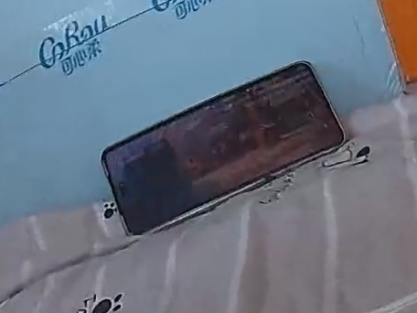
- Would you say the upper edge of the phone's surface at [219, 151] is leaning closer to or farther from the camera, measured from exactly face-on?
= Farther.
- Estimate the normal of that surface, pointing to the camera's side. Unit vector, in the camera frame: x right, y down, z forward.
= x=-0.21, y=-0.41, z=-0.89
